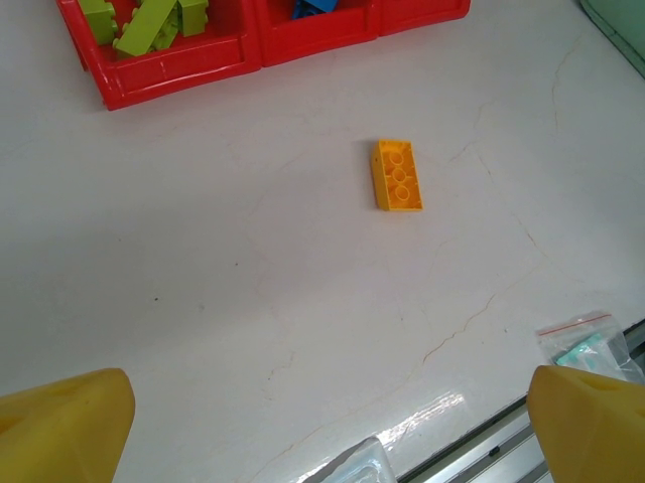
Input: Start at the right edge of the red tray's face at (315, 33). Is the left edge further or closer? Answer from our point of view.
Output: closer
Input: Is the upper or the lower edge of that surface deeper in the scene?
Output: the lower edge
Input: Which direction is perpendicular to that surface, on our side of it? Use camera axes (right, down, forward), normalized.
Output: x=0.57, y=0.53, z=-0.62
